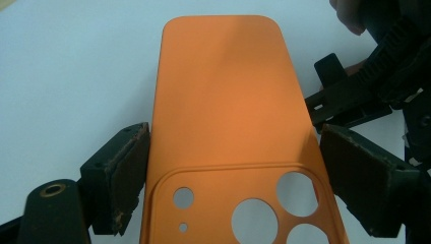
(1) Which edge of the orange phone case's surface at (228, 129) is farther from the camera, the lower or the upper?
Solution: upper
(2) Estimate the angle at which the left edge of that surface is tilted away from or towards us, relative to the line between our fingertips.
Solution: towards by 1 deg
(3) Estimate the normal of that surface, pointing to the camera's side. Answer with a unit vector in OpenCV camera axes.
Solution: x=0.01, y=-0.52, z=-0.85
